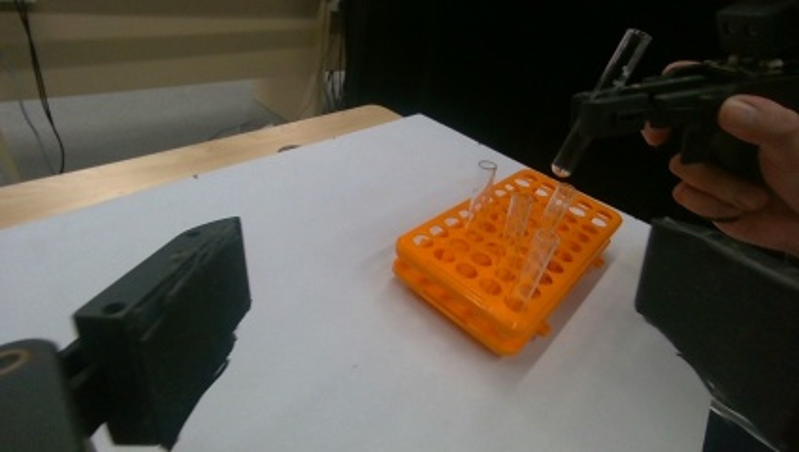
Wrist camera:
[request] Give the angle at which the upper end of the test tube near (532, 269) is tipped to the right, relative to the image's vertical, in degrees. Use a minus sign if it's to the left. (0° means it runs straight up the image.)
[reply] 26
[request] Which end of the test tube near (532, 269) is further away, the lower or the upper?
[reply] lower
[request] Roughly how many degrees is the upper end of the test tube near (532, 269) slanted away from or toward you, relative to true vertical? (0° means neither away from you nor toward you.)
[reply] 11 deg toward
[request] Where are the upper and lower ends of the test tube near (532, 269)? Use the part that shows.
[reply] (551, 229) and (513, 309)
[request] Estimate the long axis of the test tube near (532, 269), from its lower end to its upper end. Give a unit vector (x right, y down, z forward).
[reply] (0.06, -0.70, -0.72)
